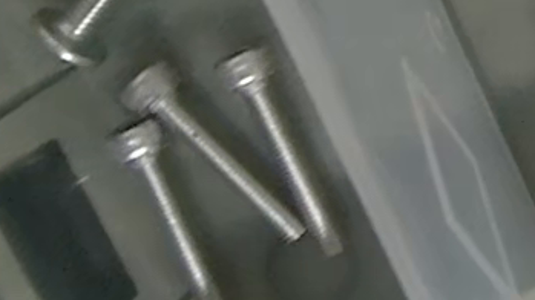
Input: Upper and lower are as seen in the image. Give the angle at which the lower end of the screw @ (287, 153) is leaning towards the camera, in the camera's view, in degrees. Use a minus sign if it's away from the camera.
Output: -13
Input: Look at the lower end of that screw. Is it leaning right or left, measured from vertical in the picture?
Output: right
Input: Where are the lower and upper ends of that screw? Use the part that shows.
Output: (336, 255) and (238, 52)
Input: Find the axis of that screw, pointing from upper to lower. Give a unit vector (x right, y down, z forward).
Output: (0.45, 0.86, 0.22)
